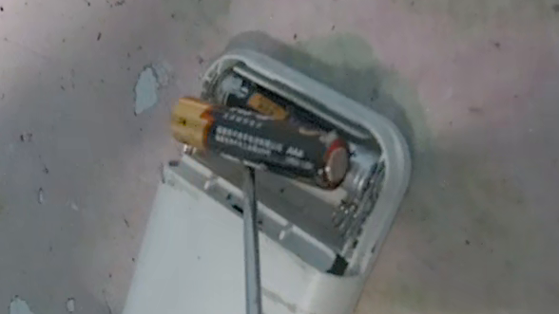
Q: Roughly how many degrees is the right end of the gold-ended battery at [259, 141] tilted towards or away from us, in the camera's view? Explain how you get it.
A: Ends: right [348, 167]; left [171, 116]
Axis, left to right (right, down, forward): (0.88, 0.24, -0.40)
Result: 26 degrees towards us
